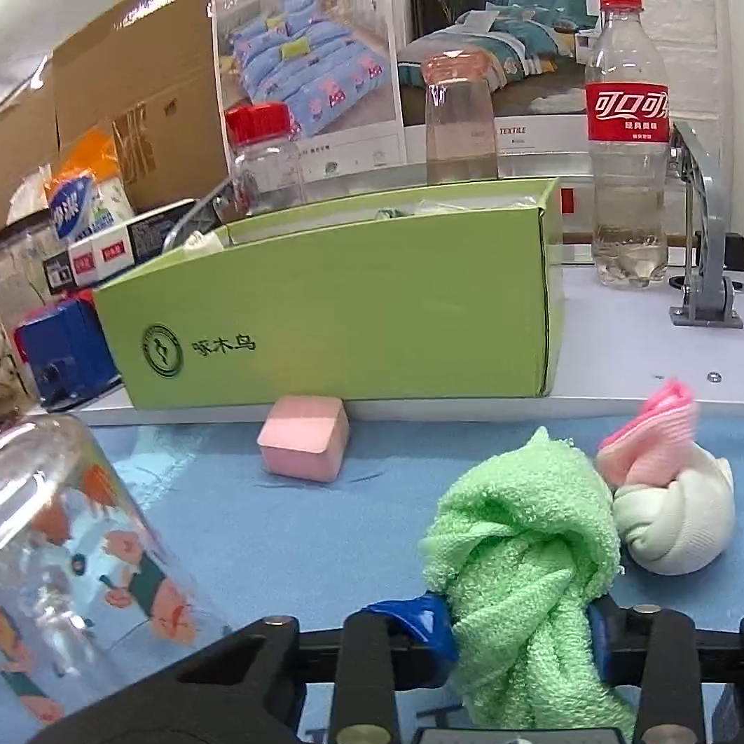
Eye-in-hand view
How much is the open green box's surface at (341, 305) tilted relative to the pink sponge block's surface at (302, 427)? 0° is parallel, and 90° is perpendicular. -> 83°
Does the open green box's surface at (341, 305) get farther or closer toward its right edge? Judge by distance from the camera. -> closer
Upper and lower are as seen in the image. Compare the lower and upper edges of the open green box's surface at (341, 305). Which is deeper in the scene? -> lower
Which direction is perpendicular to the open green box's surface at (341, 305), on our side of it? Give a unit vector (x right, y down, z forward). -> [-0.35, 0.45, -0.82]
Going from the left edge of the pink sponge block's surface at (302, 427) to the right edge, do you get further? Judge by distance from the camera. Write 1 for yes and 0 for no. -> 0
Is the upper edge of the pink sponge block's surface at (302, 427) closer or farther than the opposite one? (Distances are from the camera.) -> farther
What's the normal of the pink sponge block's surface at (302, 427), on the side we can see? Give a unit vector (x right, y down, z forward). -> [-0.24, -0.83, -0.50]
